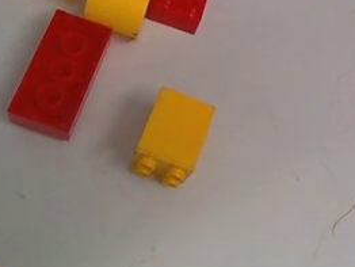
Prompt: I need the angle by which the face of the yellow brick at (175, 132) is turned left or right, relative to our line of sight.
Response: 9 deg right.

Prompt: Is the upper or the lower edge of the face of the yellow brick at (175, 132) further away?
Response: The upper edge.

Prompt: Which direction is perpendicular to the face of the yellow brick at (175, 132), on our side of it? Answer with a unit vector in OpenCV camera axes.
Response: (0.15, -0.26, -0.95)

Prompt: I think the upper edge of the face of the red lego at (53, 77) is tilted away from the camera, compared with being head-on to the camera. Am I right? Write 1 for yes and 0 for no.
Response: 1

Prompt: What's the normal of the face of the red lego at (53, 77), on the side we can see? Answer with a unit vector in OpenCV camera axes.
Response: (0.25, -0.22, -0.94)

